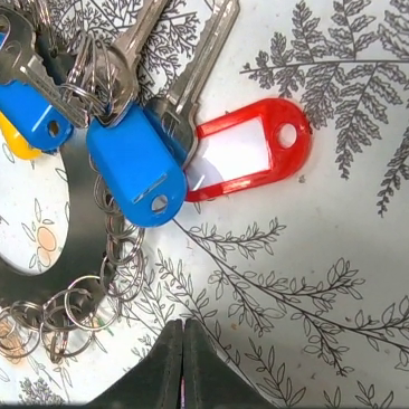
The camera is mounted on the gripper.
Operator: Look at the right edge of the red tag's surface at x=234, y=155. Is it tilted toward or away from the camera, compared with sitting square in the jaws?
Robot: Toward
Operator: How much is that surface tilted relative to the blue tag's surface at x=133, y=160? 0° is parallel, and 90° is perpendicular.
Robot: 30°
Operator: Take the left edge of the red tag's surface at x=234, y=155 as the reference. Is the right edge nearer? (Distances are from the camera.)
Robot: Yep
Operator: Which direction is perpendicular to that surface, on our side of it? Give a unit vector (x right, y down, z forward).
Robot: x=-0.55, y=0.15, z=-0.82
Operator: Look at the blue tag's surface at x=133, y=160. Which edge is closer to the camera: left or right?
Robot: Right
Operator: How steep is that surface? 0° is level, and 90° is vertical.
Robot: 31°
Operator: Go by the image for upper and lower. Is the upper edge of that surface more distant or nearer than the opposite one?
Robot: More distant
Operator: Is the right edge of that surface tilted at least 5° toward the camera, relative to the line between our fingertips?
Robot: Yep
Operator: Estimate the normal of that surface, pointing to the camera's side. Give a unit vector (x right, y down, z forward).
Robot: x=-0.33, y=-0.30, z=-0.90
